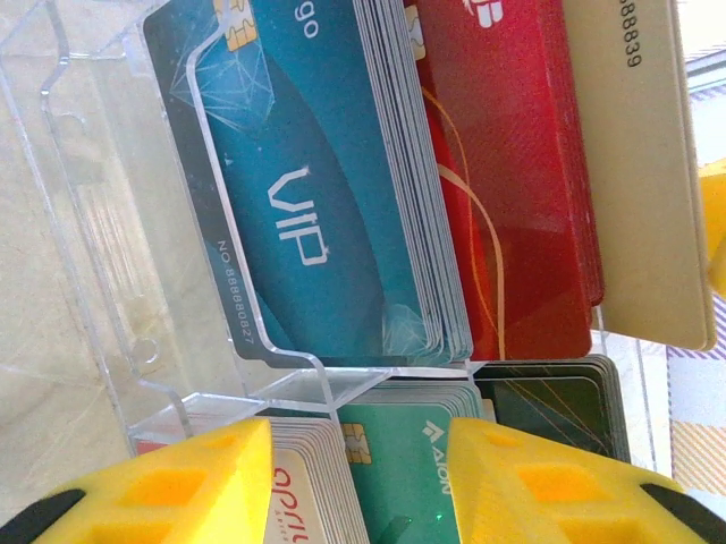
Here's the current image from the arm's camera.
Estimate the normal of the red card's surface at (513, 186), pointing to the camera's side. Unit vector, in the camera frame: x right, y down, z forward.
[-0.35, 0.27, -0.90]
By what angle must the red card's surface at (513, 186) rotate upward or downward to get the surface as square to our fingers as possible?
Turn it 9° downward.
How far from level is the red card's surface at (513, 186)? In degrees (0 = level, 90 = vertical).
68°.
